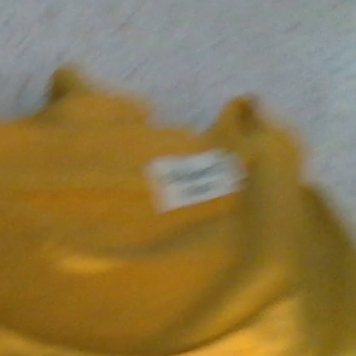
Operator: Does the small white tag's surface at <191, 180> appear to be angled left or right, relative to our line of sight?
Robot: right
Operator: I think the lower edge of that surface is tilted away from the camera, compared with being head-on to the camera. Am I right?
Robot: nope
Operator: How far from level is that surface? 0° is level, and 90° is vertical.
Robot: 11 deg
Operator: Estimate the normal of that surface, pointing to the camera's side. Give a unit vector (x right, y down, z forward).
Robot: x=0.59, y=-0.50, z=-0.64
